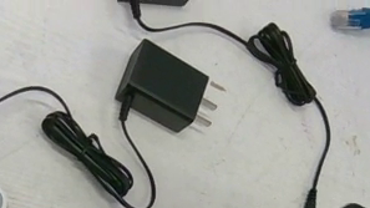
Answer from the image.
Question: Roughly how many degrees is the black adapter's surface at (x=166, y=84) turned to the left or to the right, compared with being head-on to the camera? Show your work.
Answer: Normal (right, down, forward): x=0.44, y=-0.33, z=-0.84
Result: 26° right

